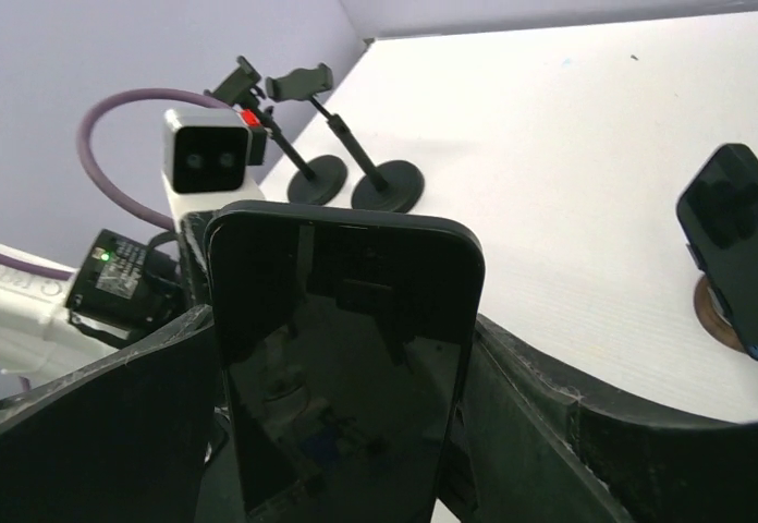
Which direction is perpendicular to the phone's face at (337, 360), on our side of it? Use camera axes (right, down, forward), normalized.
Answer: [-0.08, 0.38, -0.92]
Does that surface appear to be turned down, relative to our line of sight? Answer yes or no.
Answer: Yes
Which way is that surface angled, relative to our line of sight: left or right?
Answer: Left
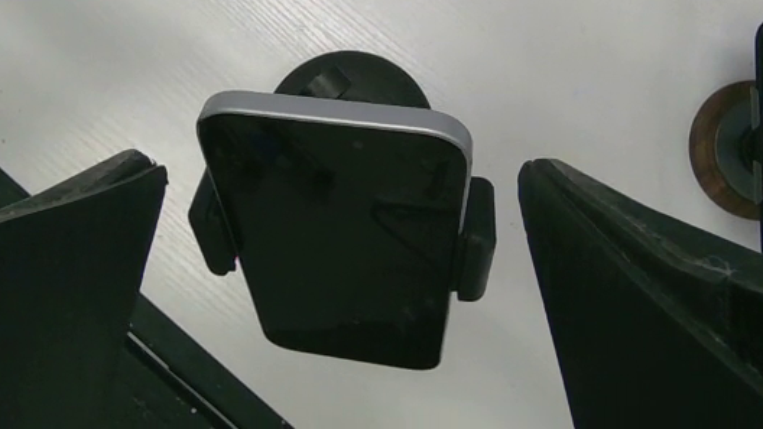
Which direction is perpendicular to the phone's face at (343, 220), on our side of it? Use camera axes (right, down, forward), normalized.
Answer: [-0.14, 0.82, -0.55]
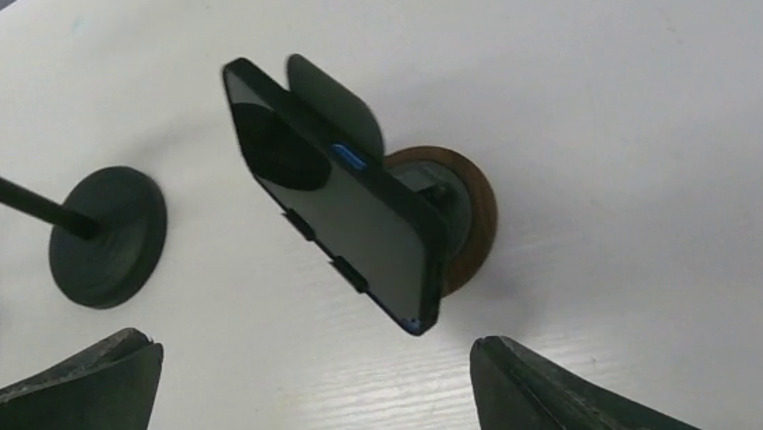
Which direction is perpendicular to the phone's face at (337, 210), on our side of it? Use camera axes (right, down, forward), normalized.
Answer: [-0.76, 0.47, -0.44]
